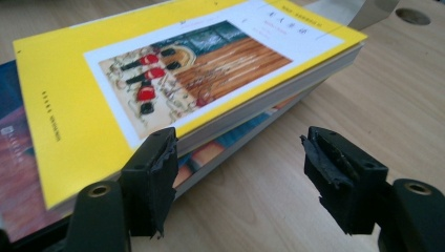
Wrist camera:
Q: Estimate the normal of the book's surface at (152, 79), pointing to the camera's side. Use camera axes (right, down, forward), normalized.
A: (0.01, -0.59, -0.81)
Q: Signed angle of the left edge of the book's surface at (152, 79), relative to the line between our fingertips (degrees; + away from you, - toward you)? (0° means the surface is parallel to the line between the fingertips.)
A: 0
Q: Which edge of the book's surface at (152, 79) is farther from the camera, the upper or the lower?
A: upper
